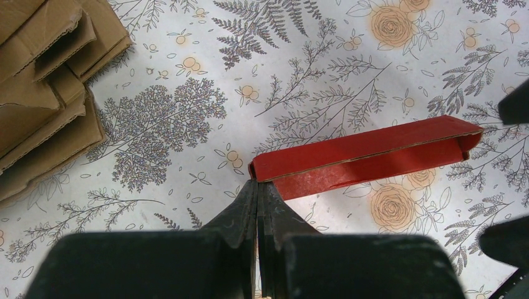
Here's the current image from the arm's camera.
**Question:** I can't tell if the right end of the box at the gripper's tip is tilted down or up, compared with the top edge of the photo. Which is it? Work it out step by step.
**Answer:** Ends: right 483,132; left 251,182
Result: Up

